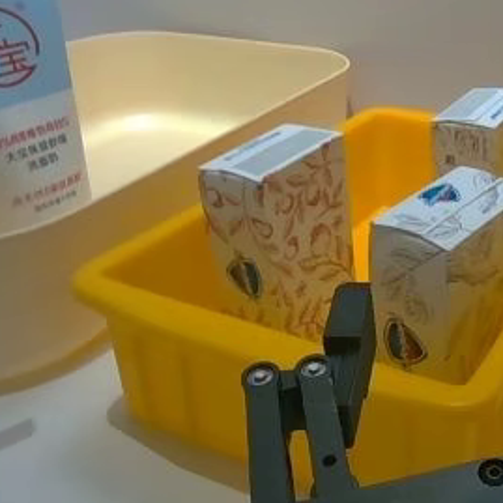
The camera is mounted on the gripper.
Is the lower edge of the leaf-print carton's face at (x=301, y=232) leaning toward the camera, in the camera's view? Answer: Nope.
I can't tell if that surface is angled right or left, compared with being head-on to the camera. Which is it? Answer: Right.
